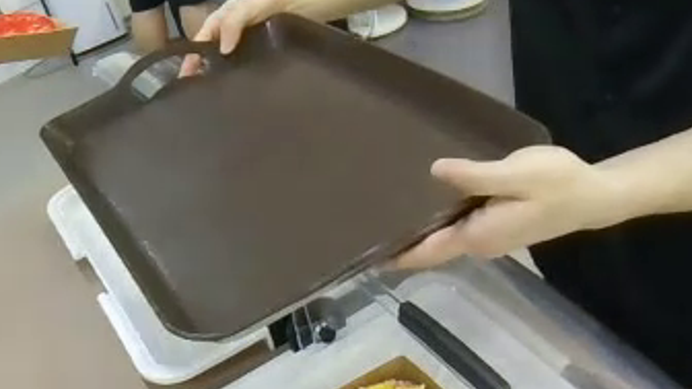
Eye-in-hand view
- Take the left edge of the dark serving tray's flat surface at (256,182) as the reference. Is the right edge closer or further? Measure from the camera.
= closer
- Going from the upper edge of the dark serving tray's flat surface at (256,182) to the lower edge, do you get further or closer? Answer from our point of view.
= closer
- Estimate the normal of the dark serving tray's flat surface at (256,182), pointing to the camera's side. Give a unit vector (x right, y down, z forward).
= (-0.22, -0.76, -0.61)
